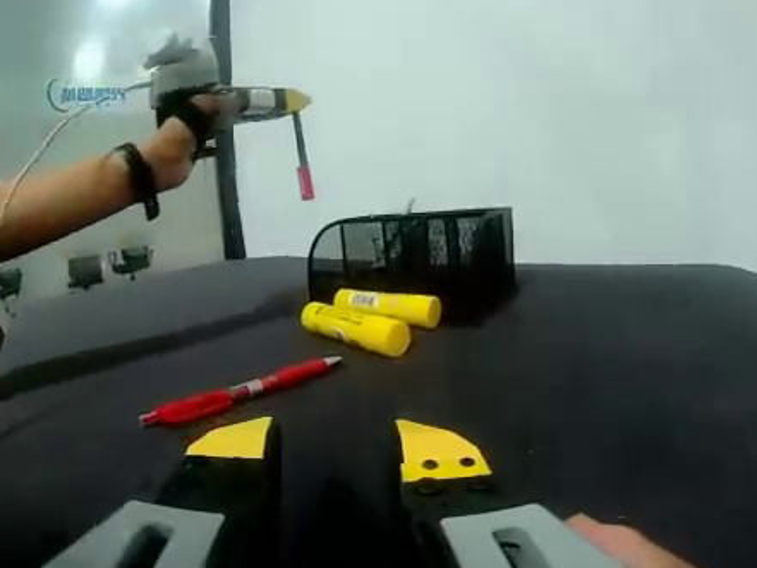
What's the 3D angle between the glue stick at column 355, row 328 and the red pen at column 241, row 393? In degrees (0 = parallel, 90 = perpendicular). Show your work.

Ends: right column 410, row 342; left column 301, row 313
Axis, left to right (right, down, forward): (0.74, 0.09, -0.67)
Other ends: right column 340, row 357; left column 140, row 423
Other axis, left to right: (0.73, -0.21, 0.65)
Result: 85 degrees

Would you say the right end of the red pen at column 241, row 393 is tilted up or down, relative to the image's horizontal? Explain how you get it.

Ends: right column 340, row 357; left column 140, row 423
Result: up

